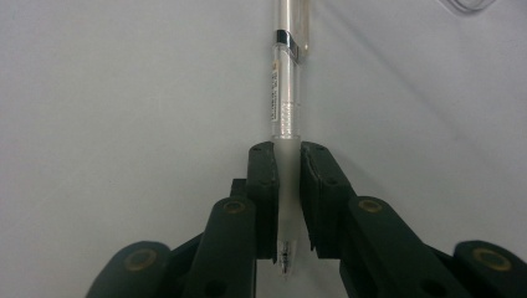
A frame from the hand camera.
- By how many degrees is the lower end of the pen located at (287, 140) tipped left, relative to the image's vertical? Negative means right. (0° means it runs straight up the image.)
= -1
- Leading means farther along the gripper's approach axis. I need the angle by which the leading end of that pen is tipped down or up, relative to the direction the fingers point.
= 74 degrees up
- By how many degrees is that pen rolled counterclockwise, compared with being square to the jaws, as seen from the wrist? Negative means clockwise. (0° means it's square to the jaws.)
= 2
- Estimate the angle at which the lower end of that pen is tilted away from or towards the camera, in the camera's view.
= 1 degree away from the camera
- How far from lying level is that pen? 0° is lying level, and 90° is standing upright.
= 5 degrees
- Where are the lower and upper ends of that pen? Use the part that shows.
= (290, 276) and (284, 0)
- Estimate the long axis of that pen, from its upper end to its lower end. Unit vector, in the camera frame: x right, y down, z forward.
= [0.03, 1.00, 0.04]
